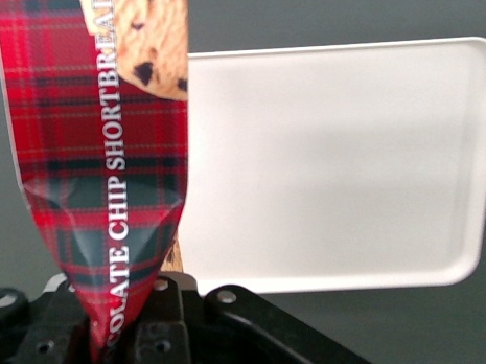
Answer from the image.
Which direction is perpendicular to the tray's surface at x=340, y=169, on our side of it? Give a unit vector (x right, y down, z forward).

(0.18, 0.37, -0.91)

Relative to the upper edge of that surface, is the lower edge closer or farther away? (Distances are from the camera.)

farther away

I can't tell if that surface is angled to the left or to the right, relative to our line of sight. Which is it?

to the right

